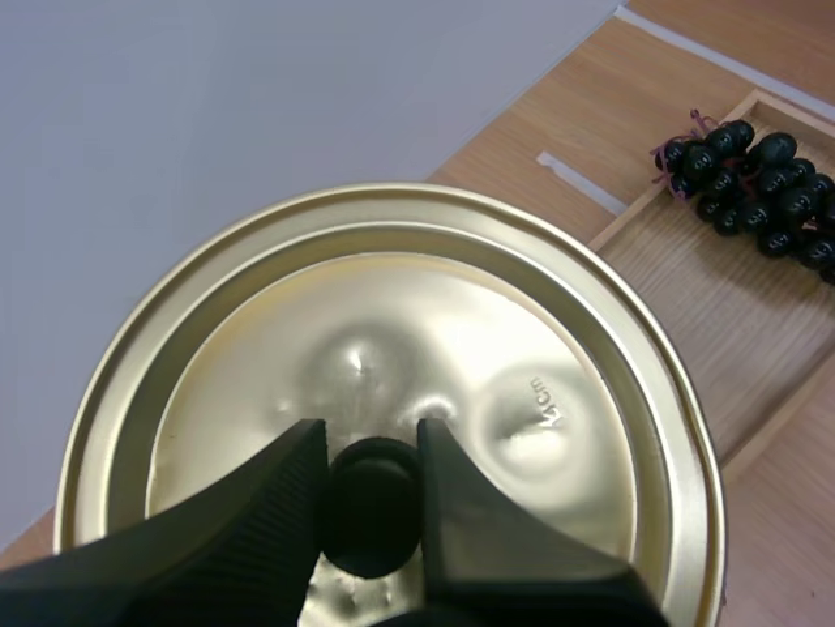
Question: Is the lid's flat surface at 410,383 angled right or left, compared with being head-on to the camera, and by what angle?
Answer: left by 6 deg

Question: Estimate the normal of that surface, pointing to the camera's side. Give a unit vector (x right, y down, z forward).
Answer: x=-0.09, y=-0.16, z=-0.98

